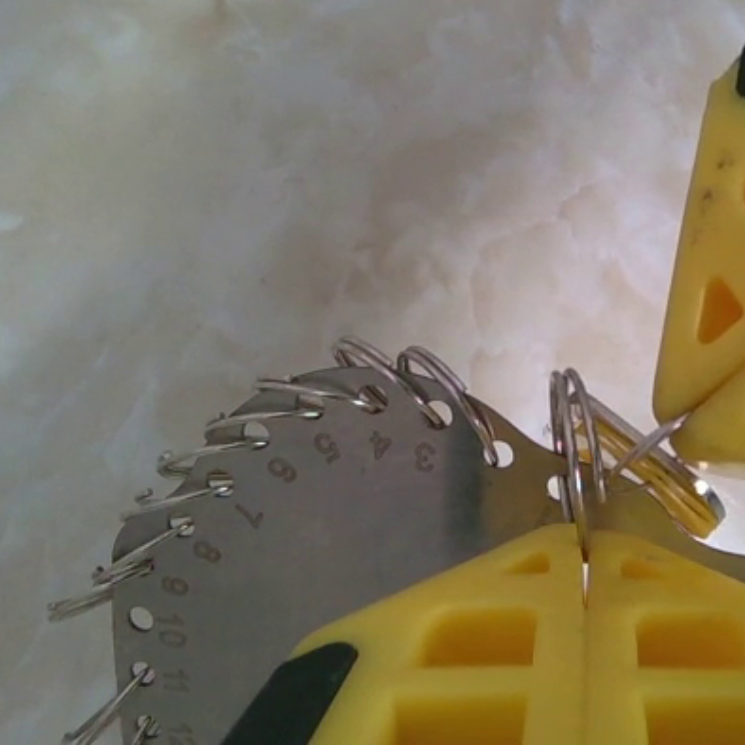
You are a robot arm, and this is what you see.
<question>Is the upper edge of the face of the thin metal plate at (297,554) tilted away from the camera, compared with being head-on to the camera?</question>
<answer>nope</answer>
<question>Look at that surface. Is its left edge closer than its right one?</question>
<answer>nope</answer>
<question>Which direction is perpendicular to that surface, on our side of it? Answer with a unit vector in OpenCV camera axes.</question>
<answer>[-0.37, 0.26, -0.89]</answer>
